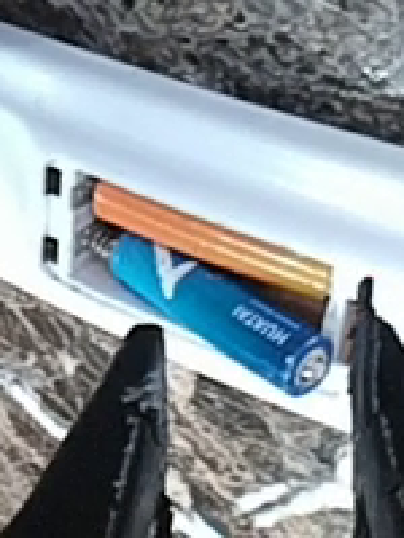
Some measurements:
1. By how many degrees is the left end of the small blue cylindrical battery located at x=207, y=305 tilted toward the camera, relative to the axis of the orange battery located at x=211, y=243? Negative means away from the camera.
-5
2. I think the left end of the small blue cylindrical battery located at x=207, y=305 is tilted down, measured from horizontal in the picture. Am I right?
No.
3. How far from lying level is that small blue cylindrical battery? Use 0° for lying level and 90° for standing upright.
11°.
